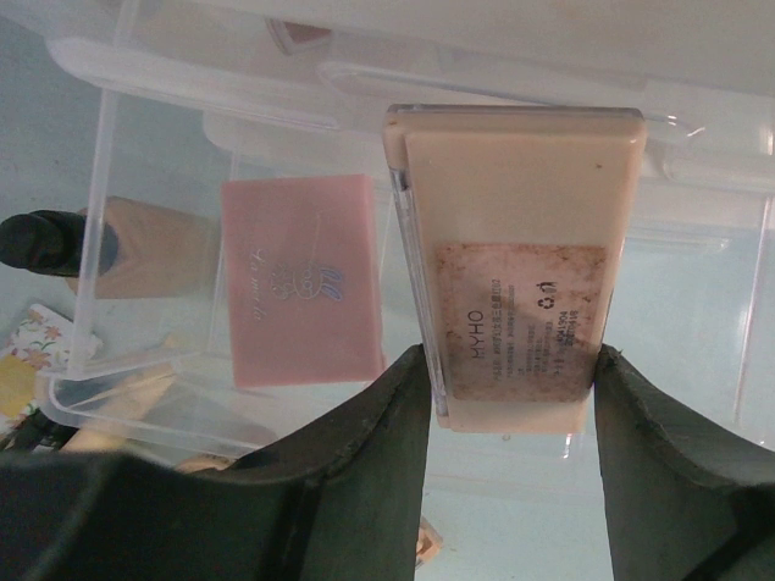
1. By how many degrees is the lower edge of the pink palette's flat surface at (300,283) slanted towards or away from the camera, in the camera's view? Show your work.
Normal (right, down, forward): x=-0.19, y=-0.01, z=-0.98
Result: Towards the camera by 1 degree.
